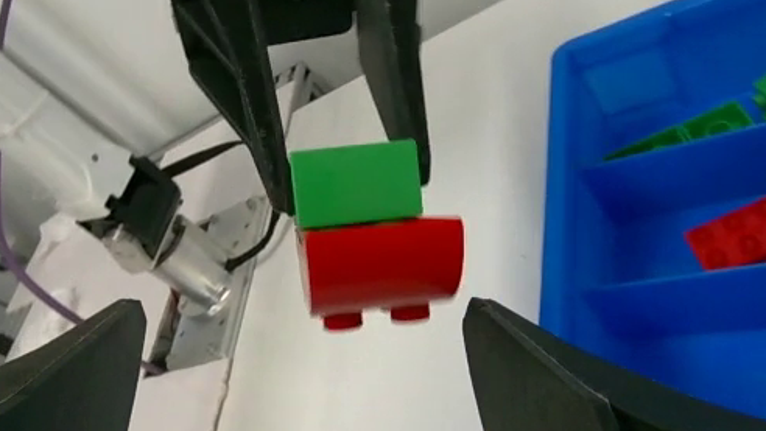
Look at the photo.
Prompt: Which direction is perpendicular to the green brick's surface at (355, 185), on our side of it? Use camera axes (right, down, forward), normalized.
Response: [0.18, -0.03, -0.98]

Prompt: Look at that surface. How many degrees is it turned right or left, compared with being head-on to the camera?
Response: right by 8°

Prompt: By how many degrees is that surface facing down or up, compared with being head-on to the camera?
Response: up by 4°

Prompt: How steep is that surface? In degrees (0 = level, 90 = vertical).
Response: 58°

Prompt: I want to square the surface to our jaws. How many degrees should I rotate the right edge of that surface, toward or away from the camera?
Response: turn it toward the camera by 4°

